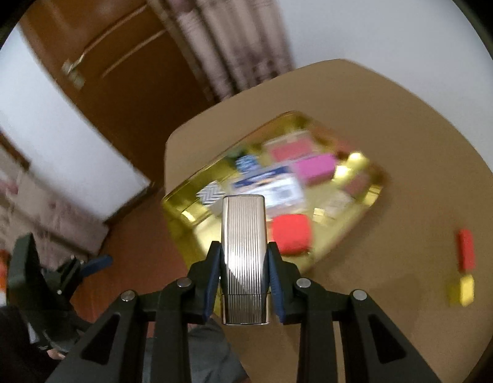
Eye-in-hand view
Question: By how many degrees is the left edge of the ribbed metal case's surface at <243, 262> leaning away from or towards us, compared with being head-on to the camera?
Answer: 1 degree away.

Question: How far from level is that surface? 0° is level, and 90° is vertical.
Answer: 18 degrees.

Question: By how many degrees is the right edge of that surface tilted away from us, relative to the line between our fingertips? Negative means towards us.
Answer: -1

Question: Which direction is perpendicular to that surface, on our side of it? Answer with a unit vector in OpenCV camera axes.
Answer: [-0.01, -0.43, -0.90]

